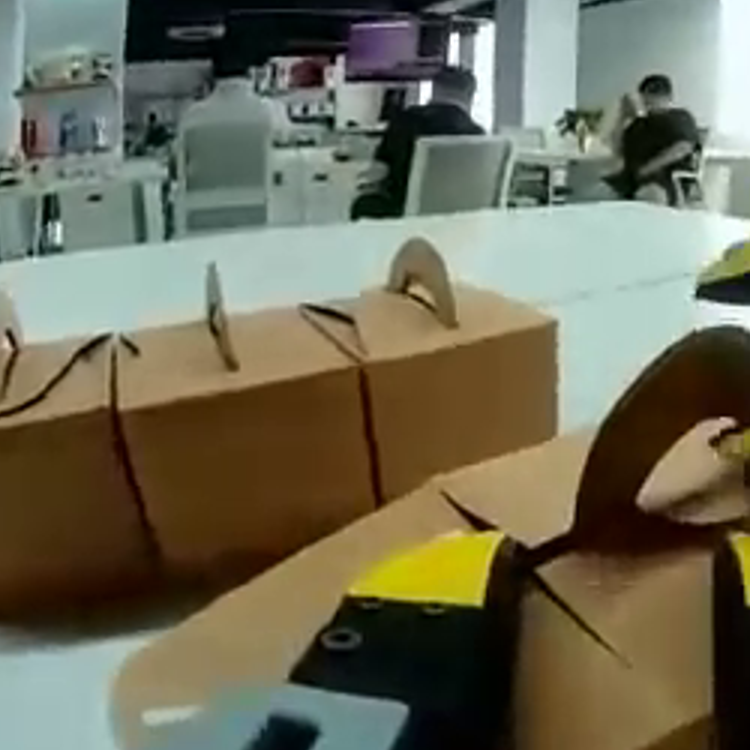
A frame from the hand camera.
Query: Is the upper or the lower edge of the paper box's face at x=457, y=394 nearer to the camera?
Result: upper
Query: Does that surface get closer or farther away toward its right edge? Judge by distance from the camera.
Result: farther away
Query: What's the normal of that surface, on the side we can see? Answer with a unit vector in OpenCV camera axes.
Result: x=0.40, y=0.33, z=-0.86
